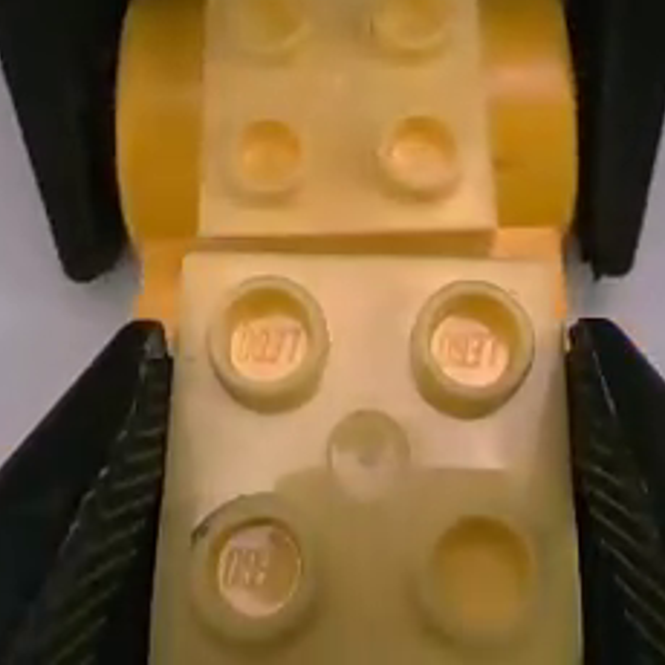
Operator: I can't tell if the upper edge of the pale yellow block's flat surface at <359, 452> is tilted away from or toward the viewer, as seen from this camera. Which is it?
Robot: Away.
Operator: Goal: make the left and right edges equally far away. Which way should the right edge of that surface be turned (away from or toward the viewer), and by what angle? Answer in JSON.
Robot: {"turn": "none", "degrees": 0}
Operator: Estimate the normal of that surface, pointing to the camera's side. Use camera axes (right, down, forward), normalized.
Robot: (-0.02, -0.26, -0.97)
